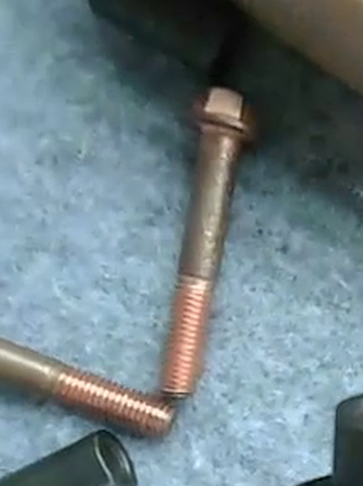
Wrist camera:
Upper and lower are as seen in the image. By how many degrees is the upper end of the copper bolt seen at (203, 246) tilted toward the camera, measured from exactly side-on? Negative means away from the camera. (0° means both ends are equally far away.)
-1
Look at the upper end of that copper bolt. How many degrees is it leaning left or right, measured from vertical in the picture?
10 degrees right
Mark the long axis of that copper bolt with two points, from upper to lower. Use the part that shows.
(231, 90) and (175, 397)
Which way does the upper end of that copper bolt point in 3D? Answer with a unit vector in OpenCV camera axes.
[0.19, -0.98, 0.01]
